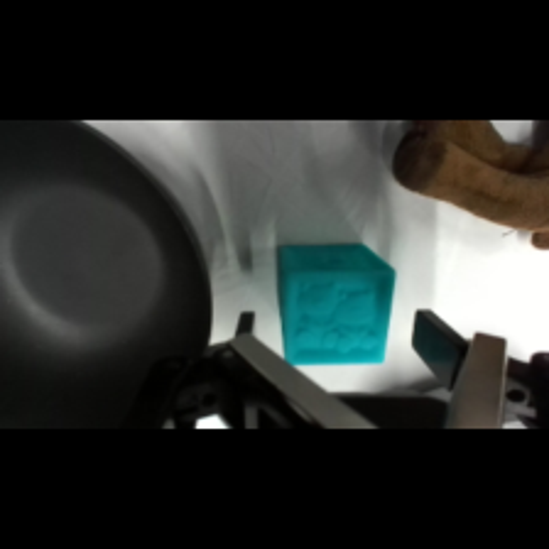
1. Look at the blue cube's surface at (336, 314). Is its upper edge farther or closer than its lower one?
closer
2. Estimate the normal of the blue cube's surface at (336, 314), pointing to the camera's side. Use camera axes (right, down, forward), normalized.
(0.04, 0.31, -0.95)
